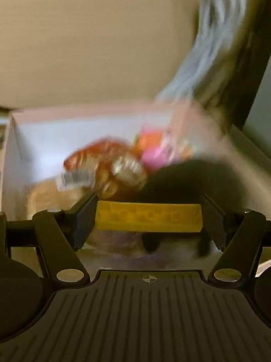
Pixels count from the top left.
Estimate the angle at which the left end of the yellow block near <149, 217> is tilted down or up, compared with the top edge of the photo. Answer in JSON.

{"direction": "none", "degrees": 0}

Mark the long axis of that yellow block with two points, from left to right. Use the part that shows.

<95, 216> and <202, 216>

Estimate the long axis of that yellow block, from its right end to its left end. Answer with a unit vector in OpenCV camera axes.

x=-1.00, y=-0.01, z=0.04

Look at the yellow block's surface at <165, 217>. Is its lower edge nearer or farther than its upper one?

Nearer.

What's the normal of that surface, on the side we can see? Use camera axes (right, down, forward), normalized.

x=-0.07, y=-0.51, z=-0.85

